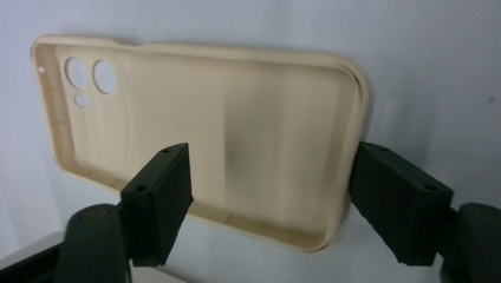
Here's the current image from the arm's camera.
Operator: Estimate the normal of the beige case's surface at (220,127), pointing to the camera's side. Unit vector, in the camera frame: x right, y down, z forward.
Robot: (-0.37, 0.30, -0.88)
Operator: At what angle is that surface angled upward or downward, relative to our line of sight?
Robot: 17 deg down.
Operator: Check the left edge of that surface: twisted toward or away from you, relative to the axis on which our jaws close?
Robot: Away.
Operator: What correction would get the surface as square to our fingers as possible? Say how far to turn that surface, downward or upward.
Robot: Turn it 1 deg up.
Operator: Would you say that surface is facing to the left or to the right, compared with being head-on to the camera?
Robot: Left.
